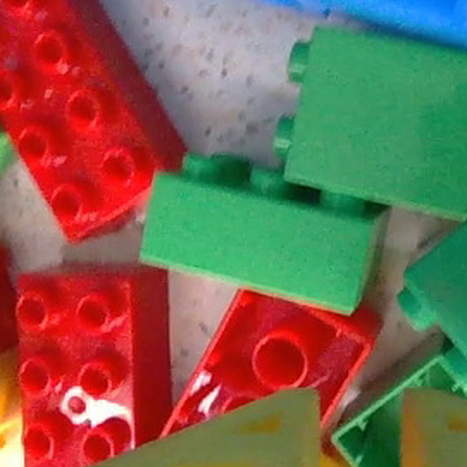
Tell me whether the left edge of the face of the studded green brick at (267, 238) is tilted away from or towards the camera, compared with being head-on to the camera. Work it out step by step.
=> Normal (right, down, forward): (-0.36, 0.15, -0.92)
Result: away
